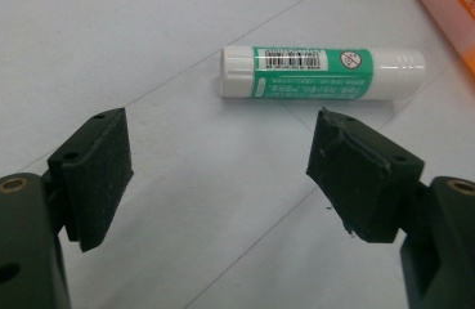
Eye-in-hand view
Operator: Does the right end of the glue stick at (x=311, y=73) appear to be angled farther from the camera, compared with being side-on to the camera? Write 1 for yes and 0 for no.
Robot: 1
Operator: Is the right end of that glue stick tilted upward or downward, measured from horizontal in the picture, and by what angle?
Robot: 1 deg down
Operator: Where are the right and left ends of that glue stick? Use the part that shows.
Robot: (x=424, y=74) and (x=221, y=72)
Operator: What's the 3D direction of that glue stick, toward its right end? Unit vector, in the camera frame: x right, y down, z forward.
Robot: x=0.99, y=0.00, z=0.14
